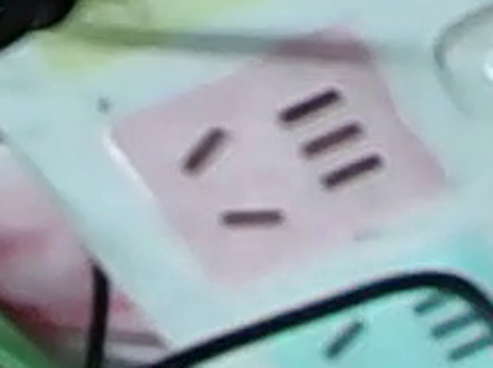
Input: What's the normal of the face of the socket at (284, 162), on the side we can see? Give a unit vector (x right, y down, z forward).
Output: (0.13, 0.61, -0.78)
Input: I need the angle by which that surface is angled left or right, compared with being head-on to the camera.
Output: 11° right
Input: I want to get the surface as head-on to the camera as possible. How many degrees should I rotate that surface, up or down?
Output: turn it 37° up
